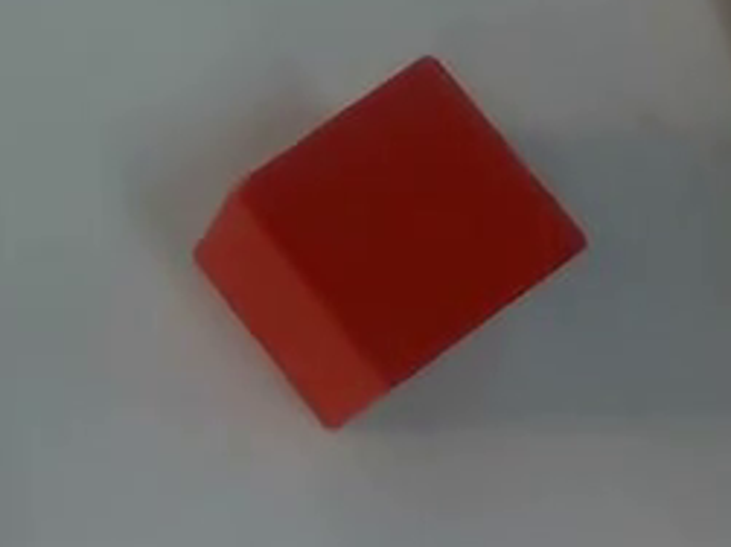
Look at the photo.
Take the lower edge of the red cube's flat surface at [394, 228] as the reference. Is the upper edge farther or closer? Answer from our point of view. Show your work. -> Normal (right, down, forward): [0.25, -0.28, -0.93]
Result: Farther.
